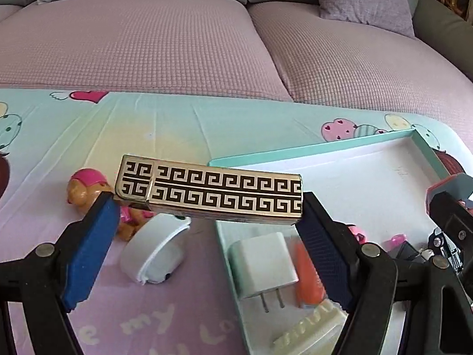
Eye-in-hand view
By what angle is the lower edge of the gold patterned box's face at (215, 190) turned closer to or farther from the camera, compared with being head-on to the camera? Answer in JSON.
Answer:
{"direction": "closer", "degrees": 20}
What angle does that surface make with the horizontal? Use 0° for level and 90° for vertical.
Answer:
13 degrees
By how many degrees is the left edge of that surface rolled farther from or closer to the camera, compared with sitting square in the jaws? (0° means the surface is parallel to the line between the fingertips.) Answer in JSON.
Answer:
{"direction": "closer", "degrees": 1}
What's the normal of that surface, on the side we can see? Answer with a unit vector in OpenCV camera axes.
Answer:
x=0.13, y=-0.40, z=-0.91
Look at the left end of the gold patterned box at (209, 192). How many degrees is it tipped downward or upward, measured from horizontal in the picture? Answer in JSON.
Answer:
{"direction": "up", "degrees": 7}
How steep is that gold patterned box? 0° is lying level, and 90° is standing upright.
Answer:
1 degree
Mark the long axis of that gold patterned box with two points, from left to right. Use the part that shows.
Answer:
(117, 178) and (303, 201)
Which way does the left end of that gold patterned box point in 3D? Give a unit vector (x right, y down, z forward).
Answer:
x=-0.99, y=-0.12, z=-0.09
